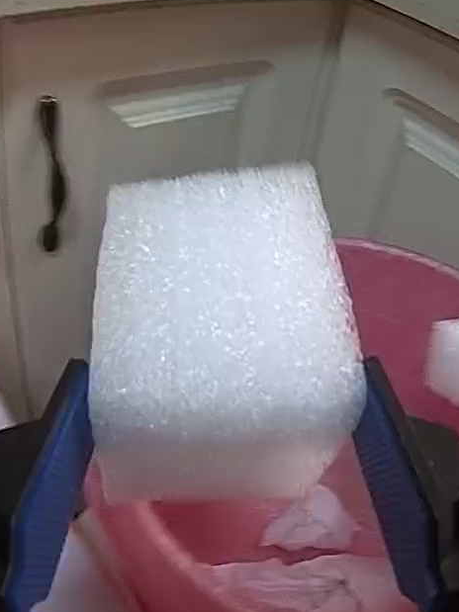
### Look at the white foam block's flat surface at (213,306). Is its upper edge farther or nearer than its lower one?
farther

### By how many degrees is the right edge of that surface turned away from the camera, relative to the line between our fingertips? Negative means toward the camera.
4

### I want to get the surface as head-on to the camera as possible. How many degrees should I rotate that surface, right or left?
turn it 5° left

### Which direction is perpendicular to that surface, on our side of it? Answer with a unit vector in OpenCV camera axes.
(0.09, -0.49, -0.87)

